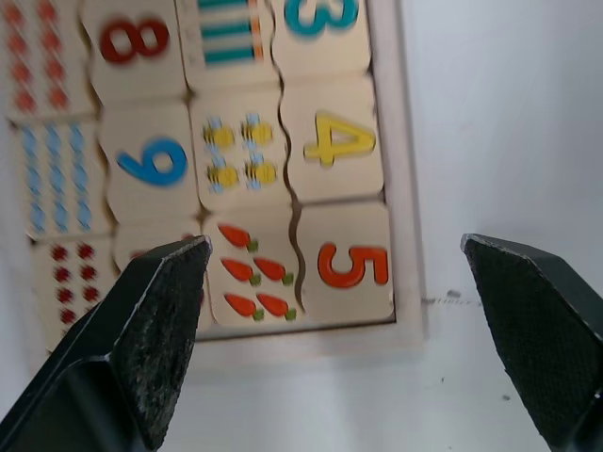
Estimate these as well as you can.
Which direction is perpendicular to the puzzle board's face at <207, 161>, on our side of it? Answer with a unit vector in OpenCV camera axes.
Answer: x=-0.04, y=0.10, z=-0.99
